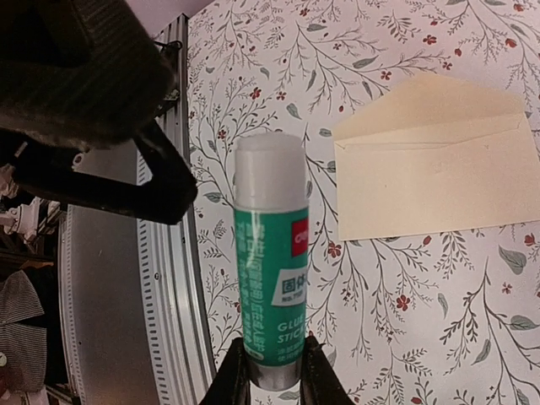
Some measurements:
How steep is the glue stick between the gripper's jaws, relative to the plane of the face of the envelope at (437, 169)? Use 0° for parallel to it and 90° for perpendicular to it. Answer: 23 degrees
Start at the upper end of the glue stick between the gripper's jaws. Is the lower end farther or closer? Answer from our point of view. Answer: farther
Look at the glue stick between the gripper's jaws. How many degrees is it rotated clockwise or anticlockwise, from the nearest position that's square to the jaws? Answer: 2 degrees clockwise
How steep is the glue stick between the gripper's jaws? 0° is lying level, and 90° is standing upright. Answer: 23 degrees
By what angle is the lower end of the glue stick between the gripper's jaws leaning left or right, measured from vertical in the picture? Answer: 1 degree left
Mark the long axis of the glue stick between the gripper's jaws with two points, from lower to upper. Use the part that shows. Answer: (271, 391) and (276, 132)
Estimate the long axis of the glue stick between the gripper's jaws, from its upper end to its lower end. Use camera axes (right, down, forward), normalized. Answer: [-0.01, 0.98, 0.22]
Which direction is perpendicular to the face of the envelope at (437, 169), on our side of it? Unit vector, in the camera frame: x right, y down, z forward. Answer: [-0.50, -0.22, -0.84]
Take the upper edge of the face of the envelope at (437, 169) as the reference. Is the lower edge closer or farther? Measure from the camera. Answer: closer
